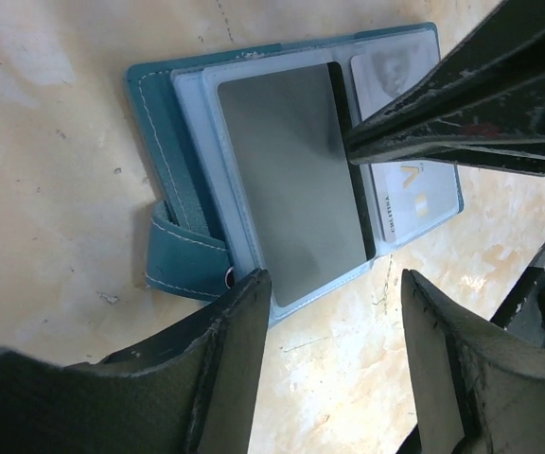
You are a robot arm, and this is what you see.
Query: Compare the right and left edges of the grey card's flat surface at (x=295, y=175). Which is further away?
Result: Right
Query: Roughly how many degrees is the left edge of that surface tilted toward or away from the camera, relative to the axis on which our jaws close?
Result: 40° toward
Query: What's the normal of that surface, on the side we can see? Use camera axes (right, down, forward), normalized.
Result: [0.53, 0.09, -0.84]
